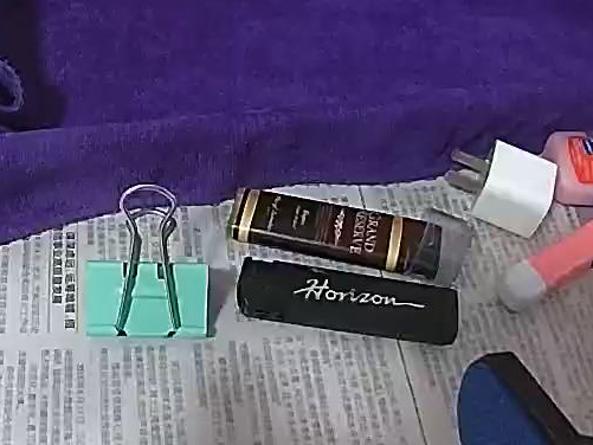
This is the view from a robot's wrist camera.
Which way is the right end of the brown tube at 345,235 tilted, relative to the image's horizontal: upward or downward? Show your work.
Ends: right 458,257; left 232,211
Result: Down.

